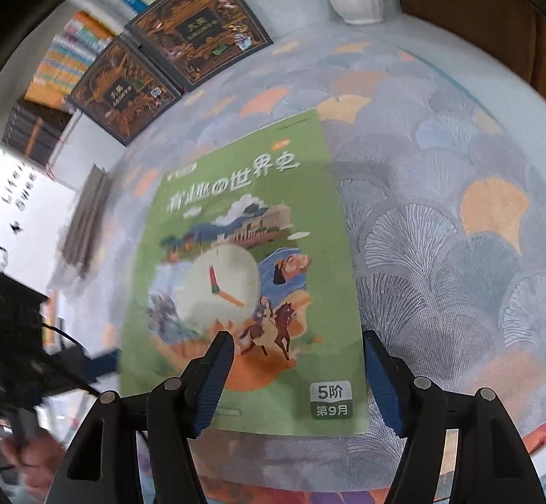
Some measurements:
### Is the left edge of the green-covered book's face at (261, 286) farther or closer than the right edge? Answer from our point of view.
farther

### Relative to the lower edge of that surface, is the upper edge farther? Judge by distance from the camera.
yes

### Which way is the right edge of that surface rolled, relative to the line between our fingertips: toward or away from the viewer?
toward the viewer

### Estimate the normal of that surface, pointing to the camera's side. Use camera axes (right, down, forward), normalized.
(-0.37, -0.38, -0.85)

